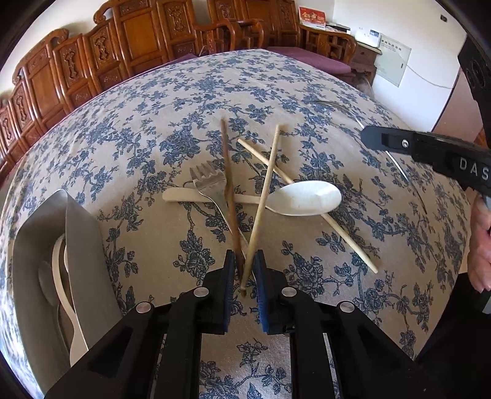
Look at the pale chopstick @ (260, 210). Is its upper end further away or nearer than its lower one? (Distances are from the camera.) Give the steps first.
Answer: Ends: upper (279, 125); lower (240, 295)
Axis, lower to upper (right, down, forward): x=0.23, y=-0.79, z=0.56
Result: further away
